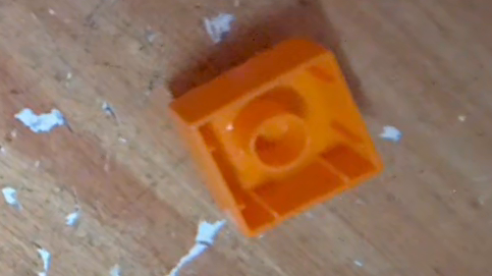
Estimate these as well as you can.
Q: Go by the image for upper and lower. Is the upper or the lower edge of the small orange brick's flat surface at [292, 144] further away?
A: lower
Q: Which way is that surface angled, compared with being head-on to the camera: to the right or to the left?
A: right
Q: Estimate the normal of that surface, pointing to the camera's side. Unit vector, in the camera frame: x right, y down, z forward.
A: [0.48, 0.43, -0.76]
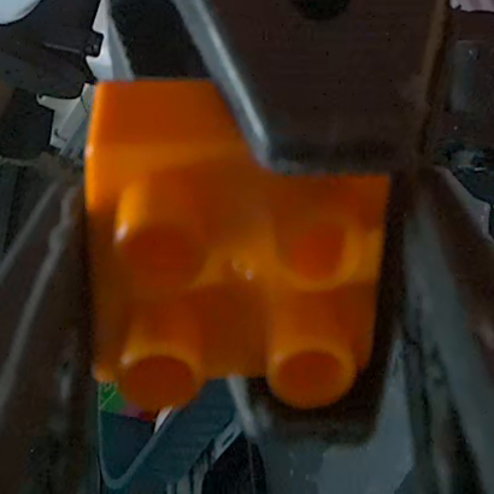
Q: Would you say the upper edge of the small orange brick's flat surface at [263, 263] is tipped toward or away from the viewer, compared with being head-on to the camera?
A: toward
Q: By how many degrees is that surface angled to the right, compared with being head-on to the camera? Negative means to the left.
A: 3
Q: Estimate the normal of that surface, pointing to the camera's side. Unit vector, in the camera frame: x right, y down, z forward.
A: [0.03, 0.52, -0.85]
